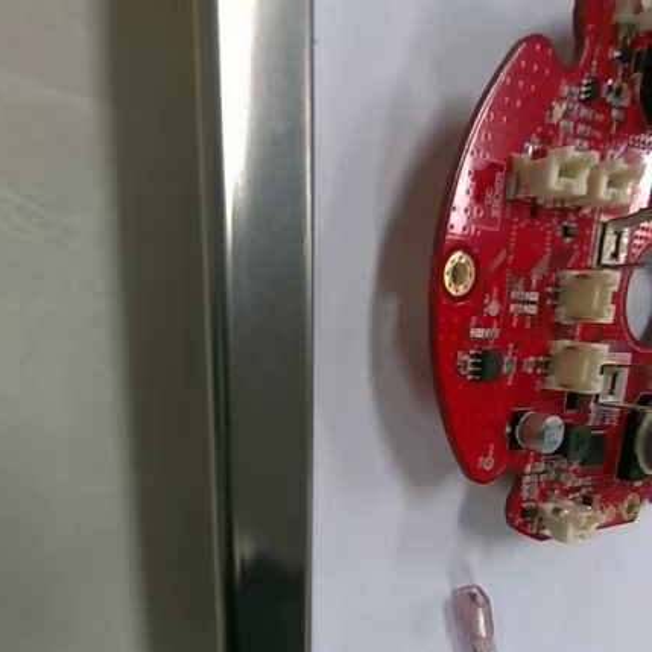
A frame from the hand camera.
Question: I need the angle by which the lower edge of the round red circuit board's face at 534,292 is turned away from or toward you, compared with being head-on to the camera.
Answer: 1° toward

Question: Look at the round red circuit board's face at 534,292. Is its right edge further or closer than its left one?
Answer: Further

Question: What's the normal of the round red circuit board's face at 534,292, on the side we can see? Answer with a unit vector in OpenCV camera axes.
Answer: x=0.37, y=0.00, z=-0.93

